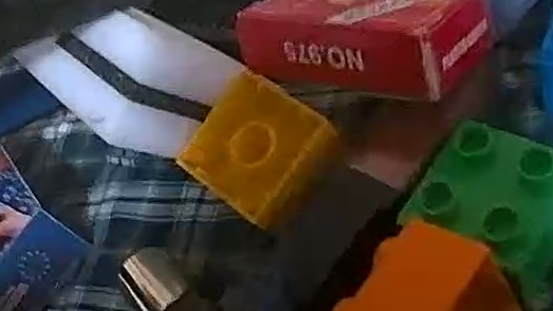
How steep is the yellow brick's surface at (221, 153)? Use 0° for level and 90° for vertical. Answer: 26 degrees
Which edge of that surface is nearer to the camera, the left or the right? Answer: right
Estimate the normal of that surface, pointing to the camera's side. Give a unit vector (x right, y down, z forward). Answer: x=-0.30, y=-0.20, z=-0.93
